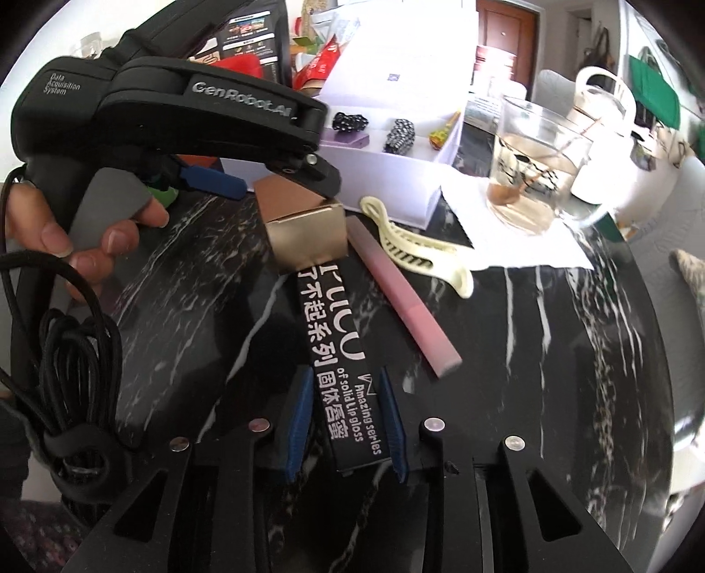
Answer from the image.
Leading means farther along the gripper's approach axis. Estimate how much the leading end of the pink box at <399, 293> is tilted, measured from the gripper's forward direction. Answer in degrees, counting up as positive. 36
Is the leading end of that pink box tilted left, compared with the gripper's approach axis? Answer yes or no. yes
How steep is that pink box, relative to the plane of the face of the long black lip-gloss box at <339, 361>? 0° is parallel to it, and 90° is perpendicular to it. 4 degrees
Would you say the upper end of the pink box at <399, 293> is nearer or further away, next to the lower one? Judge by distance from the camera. further away
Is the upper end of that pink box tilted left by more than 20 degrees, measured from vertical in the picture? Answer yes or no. yes
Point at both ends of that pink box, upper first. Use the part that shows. <344, 218> and <450, 370>
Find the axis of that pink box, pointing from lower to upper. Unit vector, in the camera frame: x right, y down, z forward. (-0.40, -0.68, 0.61)
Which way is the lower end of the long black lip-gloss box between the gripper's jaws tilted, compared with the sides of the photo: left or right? right
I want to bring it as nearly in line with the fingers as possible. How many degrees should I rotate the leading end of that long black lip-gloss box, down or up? turn it down by 42 degrees
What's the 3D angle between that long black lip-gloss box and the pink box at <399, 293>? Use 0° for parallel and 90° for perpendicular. 12 degrees
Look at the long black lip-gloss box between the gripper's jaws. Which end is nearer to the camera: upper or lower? lower
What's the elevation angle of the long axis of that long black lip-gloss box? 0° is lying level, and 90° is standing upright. 3 degrees
